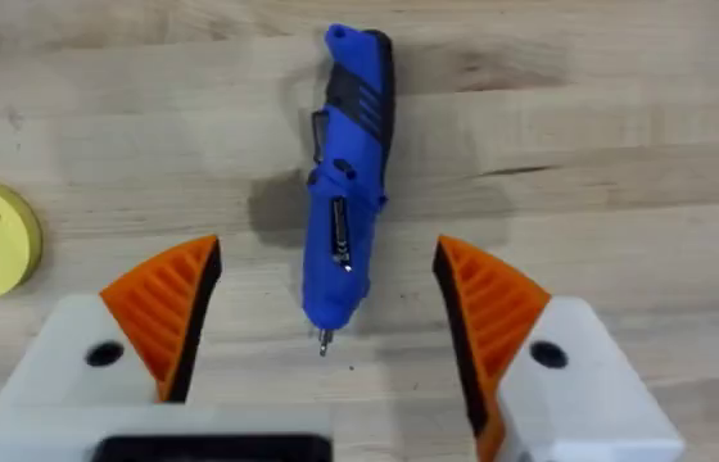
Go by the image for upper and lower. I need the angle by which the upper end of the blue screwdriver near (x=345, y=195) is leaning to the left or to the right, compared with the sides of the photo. 7 degrees to the right
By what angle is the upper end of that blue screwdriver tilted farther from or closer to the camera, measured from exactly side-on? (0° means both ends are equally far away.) 5 degrees closer to the camera
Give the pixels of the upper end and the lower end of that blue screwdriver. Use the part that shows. (x=366, y=27) and (x=325, y=355)
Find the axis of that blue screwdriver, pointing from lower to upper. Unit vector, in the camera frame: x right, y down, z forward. (0.13, -0.98, -0.15)
